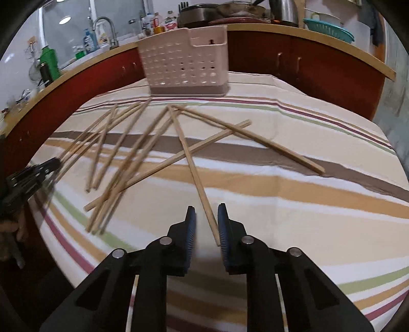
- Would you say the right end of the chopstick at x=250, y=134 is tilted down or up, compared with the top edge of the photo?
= Down.
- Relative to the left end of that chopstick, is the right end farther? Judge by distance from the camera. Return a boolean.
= False
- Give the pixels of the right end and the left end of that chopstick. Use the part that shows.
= x=324, y=173 and x=171, y=104
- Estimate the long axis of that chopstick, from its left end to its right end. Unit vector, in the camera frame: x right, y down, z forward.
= [0.72, 0.46, -0.53]
